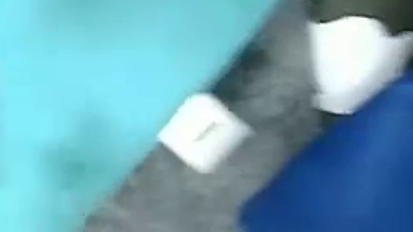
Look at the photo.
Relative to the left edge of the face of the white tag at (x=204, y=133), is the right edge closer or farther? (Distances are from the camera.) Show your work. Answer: Normal (right, down, forward): (0.14, 0.45, -0.88)
Result: Farther
